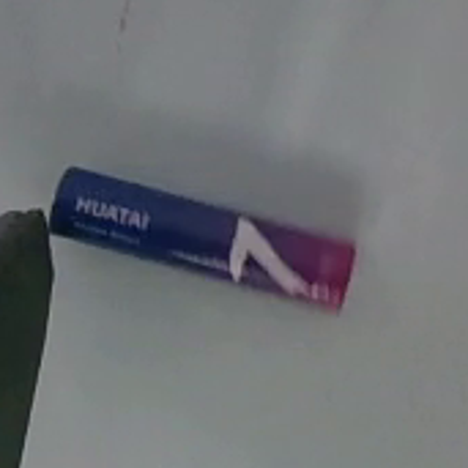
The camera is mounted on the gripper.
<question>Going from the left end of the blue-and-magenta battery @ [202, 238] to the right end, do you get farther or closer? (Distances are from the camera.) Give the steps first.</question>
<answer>Ends: right [349, 282]; left [54, 194]
Axis, left to right (right, down, forward): (0.95, 0.28, -0.13)
Result: closer</answer>
